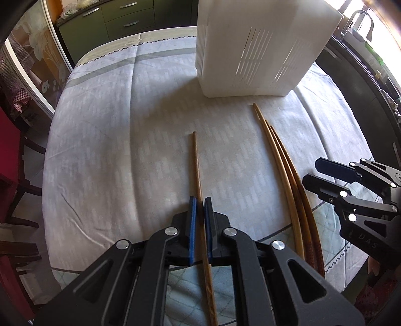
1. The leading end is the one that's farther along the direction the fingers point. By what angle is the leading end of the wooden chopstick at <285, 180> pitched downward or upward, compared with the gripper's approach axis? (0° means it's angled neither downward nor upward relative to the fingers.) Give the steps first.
Ends: upper <254, 103>; lower <301, 260>
Axis, lower to upper (right, down, forward): x=-0.21, y=-0.92, z=0.32
Fingers: x=-0.02, y=-0.26, z=0.97
Result: 56 degrees upward
